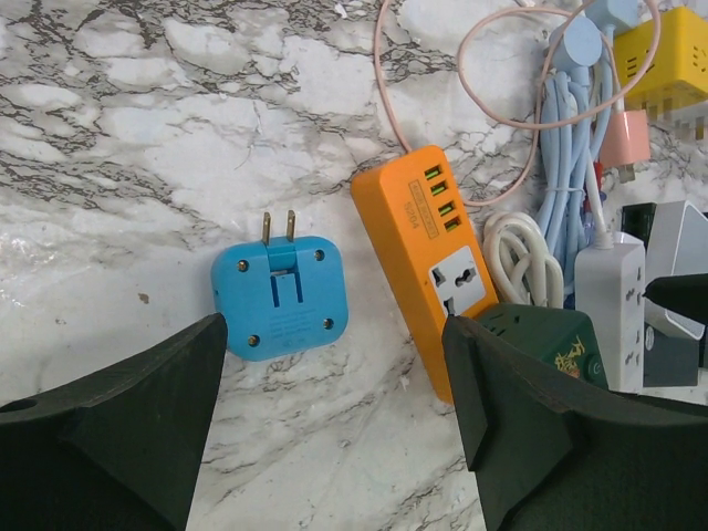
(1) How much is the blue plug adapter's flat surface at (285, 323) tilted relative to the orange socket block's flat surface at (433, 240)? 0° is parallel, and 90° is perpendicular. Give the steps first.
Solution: Normal (right, down, forward): [0.48, -0.03, -0.88]
Other normal: [0.49, -0.01, -0.87]
Result: 1°
